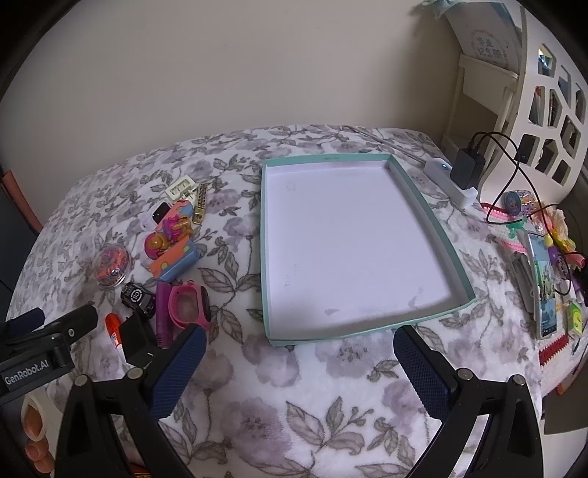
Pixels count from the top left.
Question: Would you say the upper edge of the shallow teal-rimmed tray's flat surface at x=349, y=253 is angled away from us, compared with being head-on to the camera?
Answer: Yes.

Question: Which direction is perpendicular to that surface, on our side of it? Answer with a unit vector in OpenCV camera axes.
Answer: (-0.07, -0.63, -0.77)

